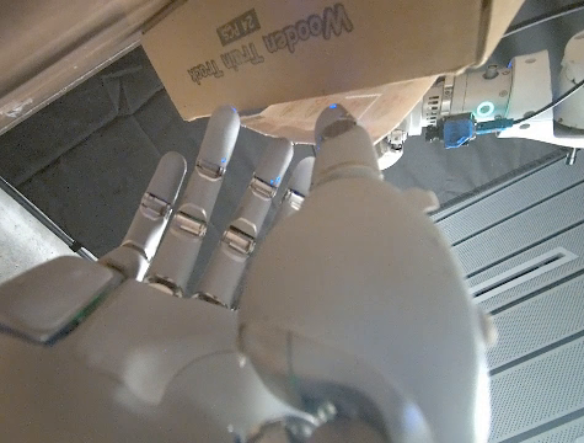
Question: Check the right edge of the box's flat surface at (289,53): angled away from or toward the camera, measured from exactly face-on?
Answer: Toward

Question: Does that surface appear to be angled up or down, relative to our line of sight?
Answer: Down

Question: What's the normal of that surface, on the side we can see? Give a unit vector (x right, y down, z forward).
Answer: [-0.51, 0.67, -0.54]

